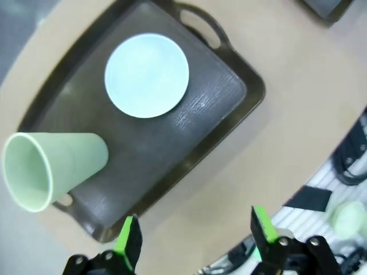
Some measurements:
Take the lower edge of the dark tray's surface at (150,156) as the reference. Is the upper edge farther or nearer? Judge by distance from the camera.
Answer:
Nearer
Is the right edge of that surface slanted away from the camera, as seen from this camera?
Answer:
No
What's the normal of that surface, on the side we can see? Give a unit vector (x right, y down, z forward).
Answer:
x=-0.08, y=0.09, z=-0.99
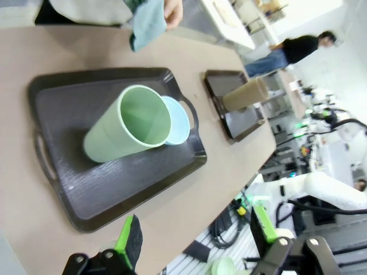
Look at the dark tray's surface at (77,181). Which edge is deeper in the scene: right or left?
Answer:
Right
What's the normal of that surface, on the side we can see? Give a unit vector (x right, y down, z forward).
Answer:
x=0.70, y=-0.29, z=-0.66
